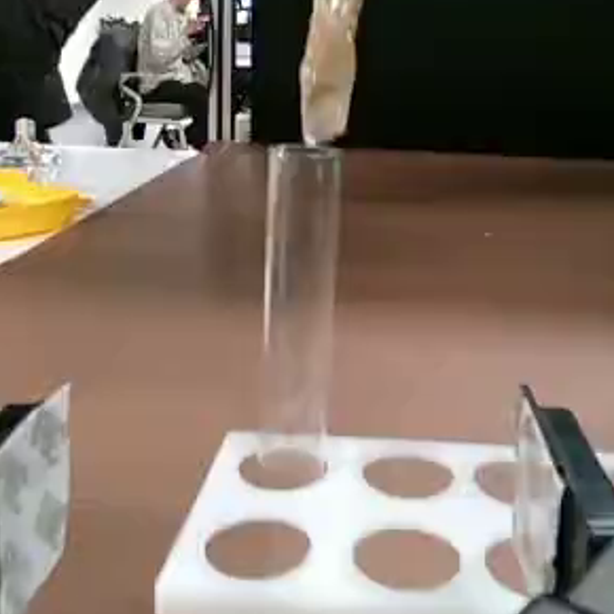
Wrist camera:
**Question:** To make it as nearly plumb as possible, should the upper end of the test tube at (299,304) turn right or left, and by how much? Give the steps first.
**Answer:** Ends: upper (305,146); lower (292,472)
Axis, lower to upper (right, down, forward): x=0.04, y=-0.93, z=-0.37
Up: x=0.01, y=-0.94, z=-0.34
Result: Turn it 1° left

